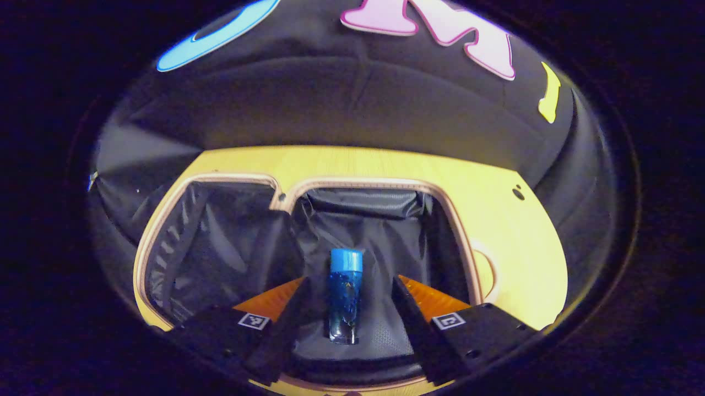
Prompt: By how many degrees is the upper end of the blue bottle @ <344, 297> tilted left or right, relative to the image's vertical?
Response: Right by 2°.

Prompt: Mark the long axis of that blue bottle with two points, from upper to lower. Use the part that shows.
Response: <346, 249> and <342, 344>

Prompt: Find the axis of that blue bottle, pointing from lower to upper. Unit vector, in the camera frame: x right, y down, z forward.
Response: x=0.03, y=-0.86, z=0.51

